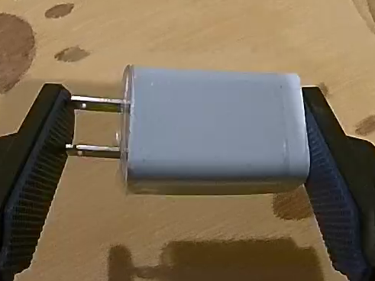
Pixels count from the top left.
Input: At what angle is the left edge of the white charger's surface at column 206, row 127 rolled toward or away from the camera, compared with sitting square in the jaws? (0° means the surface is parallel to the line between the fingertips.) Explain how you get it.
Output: Normal (right, down, forward): [0.08, -0.32, -0.94]
Line between the fingertips: [1.00, 0.00, 0.03]
Result: 3° toward
